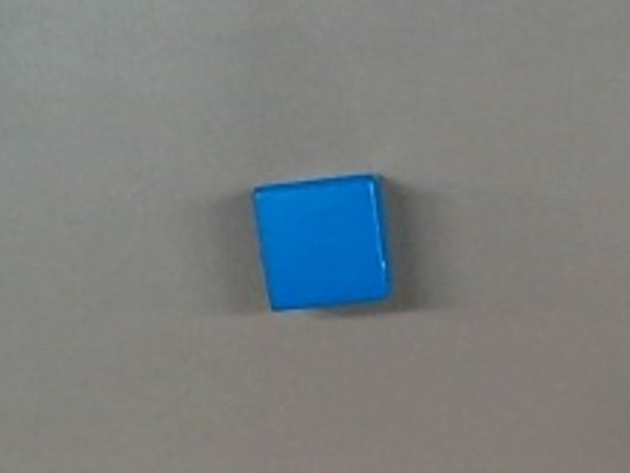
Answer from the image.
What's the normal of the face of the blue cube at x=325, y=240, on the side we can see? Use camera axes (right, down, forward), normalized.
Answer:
(-0.11, 0.07, -0.99)
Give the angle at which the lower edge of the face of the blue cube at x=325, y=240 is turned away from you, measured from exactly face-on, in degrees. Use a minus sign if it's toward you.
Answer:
4
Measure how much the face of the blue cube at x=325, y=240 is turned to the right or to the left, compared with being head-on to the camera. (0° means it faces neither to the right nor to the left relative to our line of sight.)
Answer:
6° to the left
